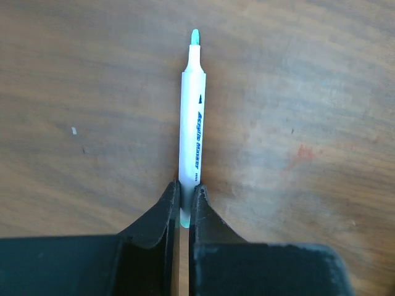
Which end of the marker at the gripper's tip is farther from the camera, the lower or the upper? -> the lower end
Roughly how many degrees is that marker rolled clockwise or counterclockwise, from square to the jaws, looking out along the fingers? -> clockwise by 4°
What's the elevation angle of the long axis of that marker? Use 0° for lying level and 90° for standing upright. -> 5°
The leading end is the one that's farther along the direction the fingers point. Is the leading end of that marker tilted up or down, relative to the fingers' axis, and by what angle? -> up by 56°
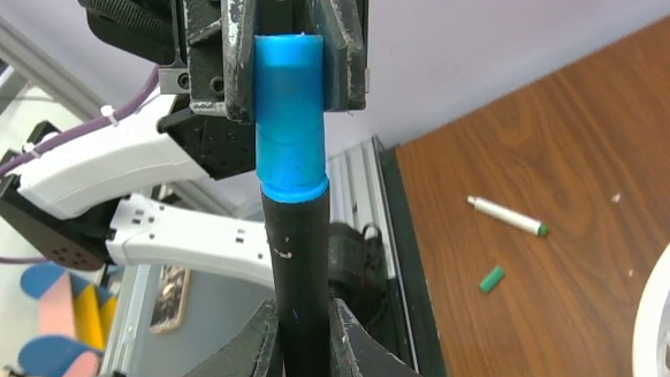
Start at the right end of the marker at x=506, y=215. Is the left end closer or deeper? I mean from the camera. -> deeper
